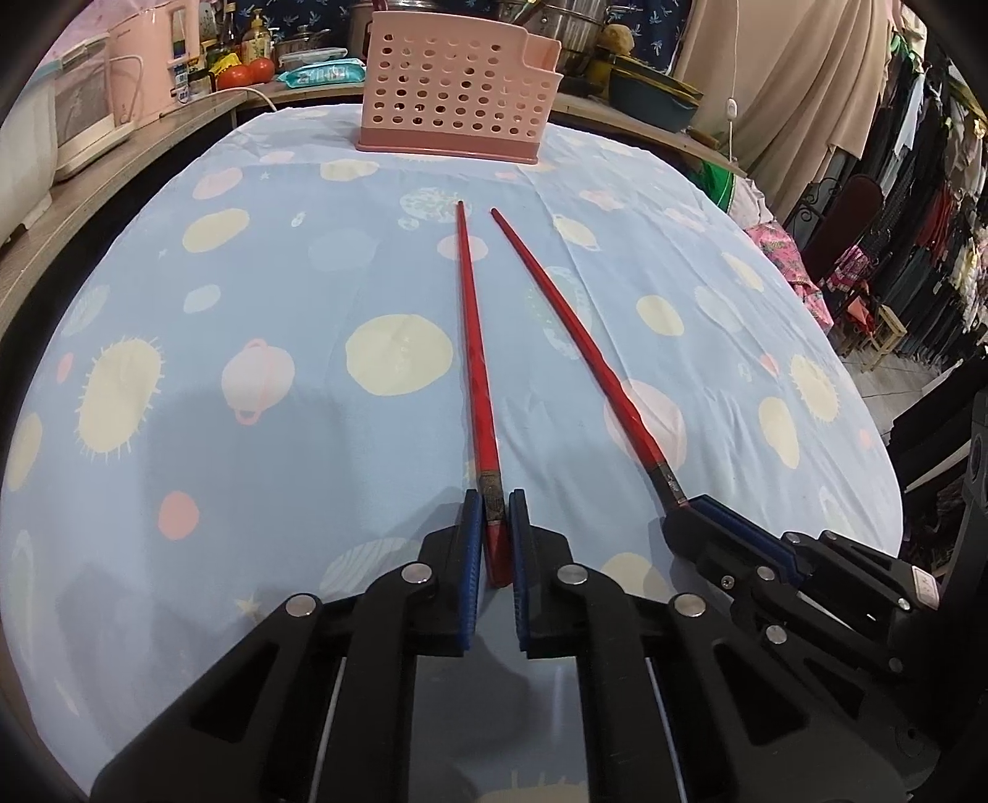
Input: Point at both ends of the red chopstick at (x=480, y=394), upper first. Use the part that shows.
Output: (x=459, y=201) and (x=503, y=586)
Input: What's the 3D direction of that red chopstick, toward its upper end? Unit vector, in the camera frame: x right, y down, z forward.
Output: x=-0.11, y=-0.83, z=0.55
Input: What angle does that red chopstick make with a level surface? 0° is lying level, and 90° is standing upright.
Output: 1 degree
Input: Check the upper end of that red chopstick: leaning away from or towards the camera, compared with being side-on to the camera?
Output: away from the camera
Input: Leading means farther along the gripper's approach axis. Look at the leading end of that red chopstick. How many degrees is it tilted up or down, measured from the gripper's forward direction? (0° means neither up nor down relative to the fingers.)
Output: 41 degrees up
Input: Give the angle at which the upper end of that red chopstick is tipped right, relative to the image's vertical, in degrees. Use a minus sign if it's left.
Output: -7
